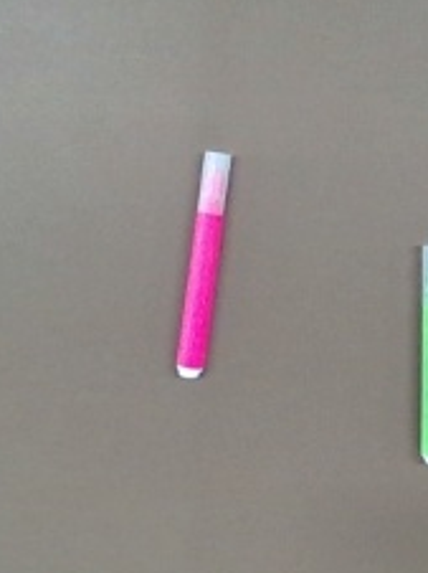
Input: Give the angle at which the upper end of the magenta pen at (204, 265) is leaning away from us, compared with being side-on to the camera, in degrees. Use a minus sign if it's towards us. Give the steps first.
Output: Ends: upper (218, 152); lower (190, 377)
Axis, lower to upper (right, down, forward): x=0.12, y=-0.99, z=-0.10
Result: -5
